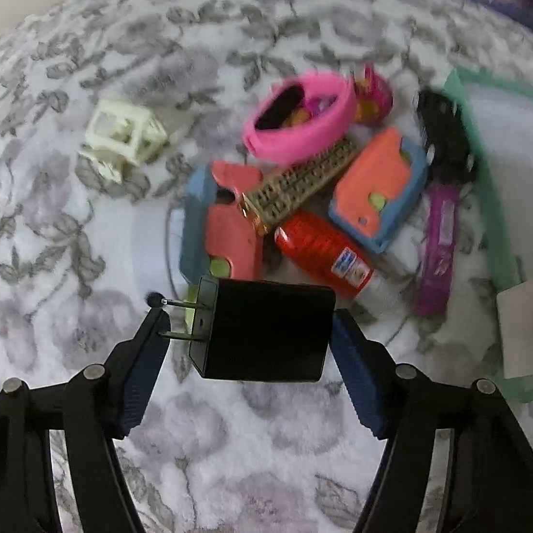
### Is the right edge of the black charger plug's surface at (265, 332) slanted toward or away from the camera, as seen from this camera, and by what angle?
away by 16 deg

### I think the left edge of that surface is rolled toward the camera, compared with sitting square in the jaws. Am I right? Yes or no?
yes

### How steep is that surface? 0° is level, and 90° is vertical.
21 deg

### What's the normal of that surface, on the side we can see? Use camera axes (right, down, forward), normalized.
[0.27, 0.02, -0.96]

